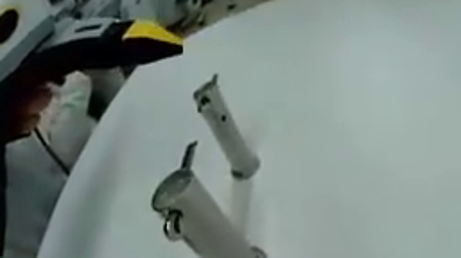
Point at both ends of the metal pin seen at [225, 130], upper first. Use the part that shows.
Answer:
[200, 84] and [251, 176]
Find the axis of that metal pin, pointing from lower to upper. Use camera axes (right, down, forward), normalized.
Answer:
[-0.45, -0.75, -0.49]
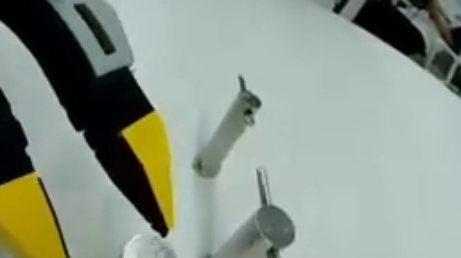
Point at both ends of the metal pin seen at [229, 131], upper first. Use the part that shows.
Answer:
[257, 88] and [200, 174]
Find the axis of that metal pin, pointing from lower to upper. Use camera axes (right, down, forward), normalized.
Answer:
[0.44, -0.66, -0.61]
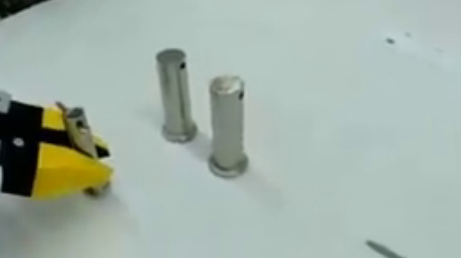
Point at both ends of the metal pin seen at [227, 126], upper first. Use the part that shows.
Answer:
[225, 75] and [228, 176]
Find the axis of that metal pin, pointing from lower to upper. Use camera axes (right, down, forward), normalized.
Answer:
[-0.02, -0.77, -0.63]
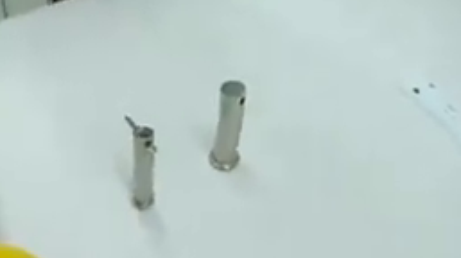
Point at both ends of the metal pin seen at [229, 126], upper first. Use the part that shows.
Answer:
[234, 81] and [221, 171]
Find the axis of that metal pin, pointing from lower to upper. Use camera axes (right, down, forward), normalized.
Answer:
[0.11, -0.77, -0.62]
